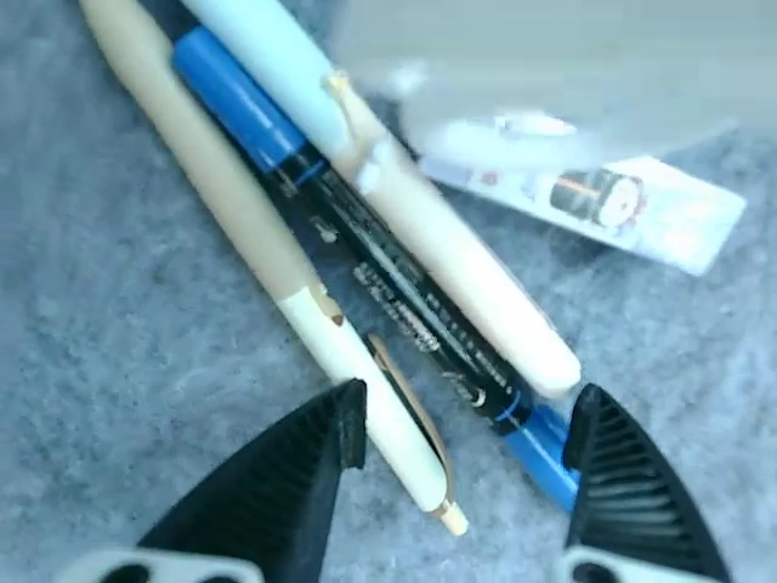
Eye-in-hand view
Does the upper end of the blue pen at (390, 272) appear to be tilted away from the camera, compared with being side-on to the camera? No
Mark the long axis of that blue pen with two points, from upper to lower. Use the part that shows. (181, 39) and (589, 493)
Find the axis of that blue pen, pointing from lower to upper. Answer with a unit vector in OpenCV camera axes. [-0.65, -0.71, -0.28]
